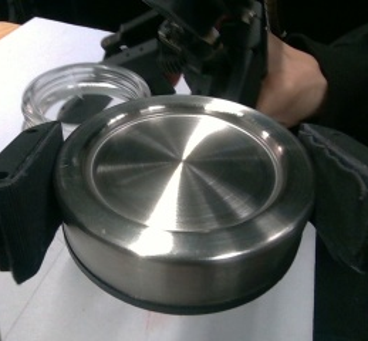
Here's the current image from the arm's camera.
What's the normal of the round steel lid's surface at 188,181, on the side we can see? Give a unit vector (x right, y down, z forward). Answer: (0.04, -0.65, -0.76)
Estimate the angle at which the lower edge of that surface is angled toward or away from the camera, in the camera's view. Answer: toward by 38°
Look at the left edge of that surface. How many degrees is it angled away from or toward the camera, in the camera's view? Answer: toward by 4°
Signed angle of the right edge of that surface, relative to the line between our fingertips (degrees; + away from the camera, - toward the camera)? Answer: -1
